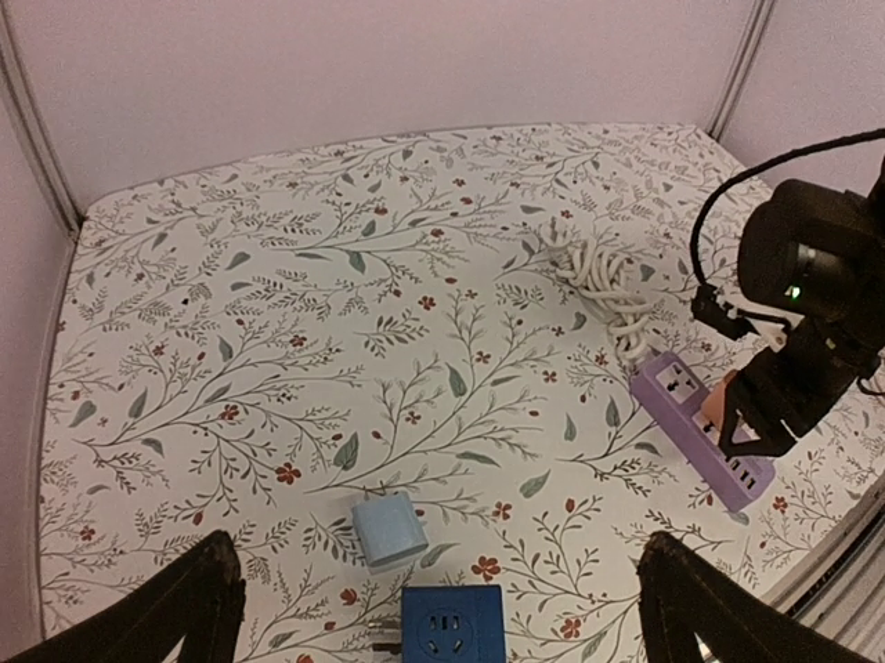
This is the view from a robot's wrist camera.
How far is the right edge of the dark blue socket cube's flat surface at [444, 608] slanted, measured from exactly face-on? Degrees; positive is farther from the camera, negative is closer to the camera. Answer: 6
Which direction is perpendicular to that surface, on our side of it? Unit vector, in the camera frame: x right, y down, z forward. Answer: (0.10, -0.62, -0.78)
